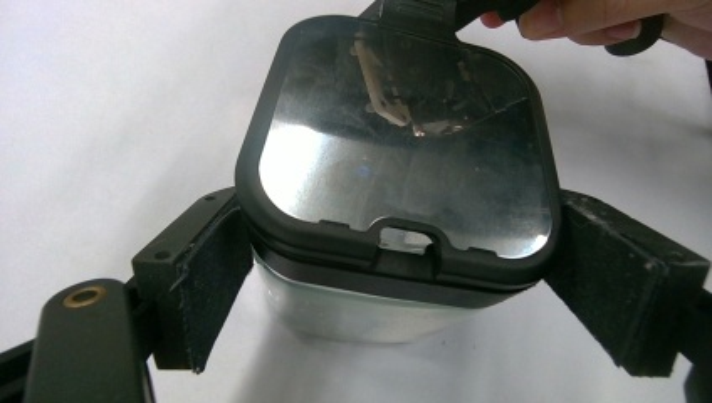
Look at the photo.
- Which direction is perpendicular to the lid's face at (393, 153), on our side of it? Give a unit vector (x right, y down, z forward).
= [0.14, -0.46, -0.88]
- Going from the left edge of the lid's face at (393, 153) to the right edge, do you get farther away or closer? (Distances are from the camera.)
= farther away
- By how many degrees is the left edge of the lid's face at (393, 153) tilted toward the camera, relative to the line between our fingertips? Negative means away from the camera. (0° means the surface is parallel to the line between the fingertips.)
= 8
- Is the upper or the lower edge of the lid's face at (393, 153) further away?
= upper
